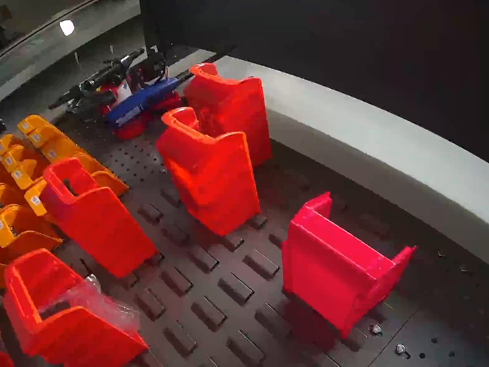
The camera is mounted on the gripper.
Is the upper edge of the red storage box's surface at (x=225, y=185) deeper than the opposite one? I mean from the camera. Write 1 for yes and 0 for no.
0
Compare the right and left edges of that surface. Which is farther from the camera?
The right edge.
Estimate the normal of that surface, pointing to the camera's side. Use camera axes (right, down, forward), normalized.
(0.57, 0.53, -0.63)
